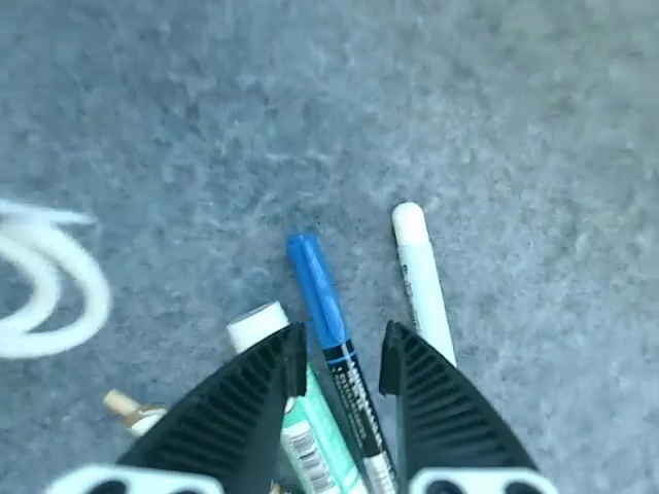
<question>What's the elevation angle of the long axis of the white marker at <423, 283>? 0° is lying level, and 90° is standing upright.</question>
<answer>4°.</answer>
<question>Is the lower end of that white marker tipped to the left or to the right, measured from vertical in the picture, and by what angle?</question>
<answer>14° to the right.</answer>
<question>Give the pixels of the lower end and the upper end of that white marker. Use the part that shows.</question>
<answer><443, 367> and <404, 203></answer>
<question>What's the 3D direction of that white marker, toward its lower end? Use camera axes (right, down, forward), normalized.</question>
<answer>x=0.22, y=0.97, z=-0.05</answer>
